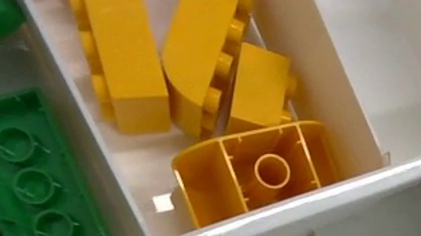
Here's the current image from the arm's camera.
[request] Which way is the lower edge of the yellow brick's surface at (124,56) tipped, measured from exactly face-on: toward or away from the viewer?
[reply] Toward
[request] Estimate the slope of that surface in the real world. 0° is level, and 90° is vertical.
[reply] 2°
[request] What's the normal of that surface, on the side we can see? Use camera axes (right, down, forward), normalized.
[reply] x=0.06, y=-0.41, z=-0.91
